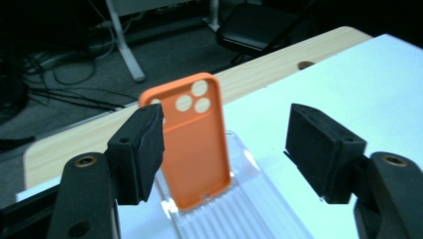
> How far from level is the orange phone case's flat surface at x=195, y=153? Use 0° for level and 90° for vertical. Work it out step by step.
Normal (right, down, forward): x=0.41, y=0.37, z=-0.84
Up: x=0.02, y=-0.63, z=-0.77
Result: 65°
